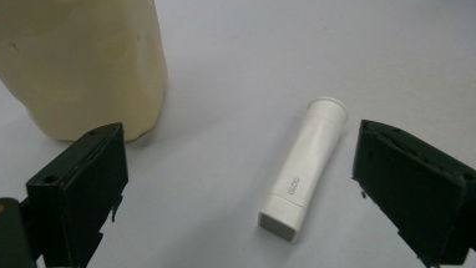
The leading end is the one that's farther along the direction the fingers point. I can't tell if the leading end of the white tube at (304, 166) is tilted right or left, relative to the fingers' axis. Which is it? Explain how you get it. Ends: upper (334, 99); lower (274, 234)
Axis, lower to upper (right, down, forward): [0.47, -0.69, 0.56]
Fingers: [-0.09, -0.35, 0.93]
Result: Right
